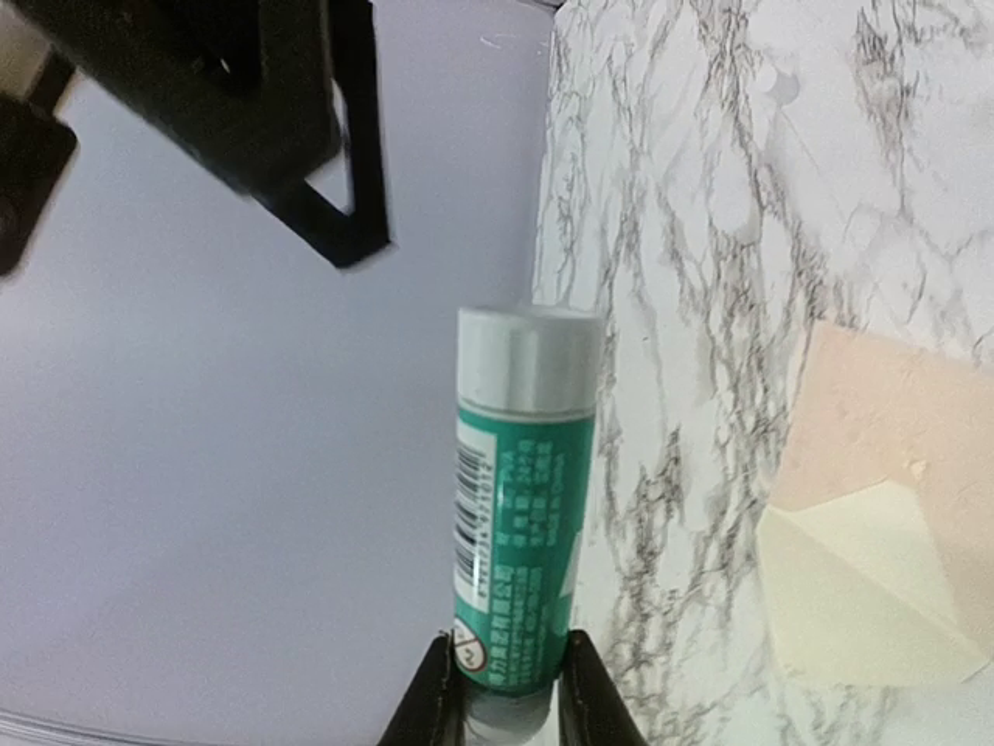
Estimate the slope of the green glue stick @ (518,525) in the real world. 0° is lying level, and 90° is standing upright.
4 deg
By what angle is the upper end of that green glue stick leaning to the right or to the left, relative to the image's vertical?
right by 5 deg
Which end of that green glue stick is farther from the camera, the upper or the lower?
lower
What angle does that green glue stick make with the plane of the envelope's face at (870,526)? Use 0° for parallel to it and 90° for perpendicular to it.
4 deg
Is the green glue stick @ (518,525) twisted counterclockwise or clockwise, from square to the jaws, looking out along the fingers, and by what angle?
CW by 5 deg
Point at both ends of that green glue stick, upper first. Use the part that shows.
(536,306) and (497,744)
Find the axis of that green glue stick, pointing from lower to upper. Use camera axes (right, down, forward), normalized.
(0.07, -0.97, -0.21)
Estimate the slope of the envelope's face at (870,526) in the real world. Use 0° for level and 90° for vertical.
1 deg
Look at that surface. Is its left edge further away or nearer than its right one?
further away
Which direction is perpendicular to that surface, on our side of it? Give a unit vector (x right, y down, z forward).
(-0.95, -0.06, -0.31)
